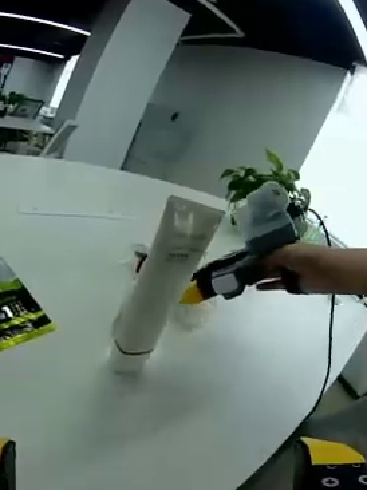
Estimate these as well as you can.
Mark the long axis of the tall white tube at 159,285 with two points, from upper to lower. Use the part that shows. 201,199 and 118,372
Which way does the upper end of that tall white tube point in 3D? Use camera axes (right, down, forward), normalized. [0.42, -0.86, -0.30]
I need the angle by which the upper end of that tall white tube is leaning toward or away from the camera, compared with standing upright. 1 degree away
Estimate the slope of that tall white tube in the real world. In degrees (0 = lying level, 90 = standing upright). 89 degrees
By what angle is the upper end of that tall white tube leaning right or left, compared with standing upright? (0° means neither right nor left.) 0 degrees
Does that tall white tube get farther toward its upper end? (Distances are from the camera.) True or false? false
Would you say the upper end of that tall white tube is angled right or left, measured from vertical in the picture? right
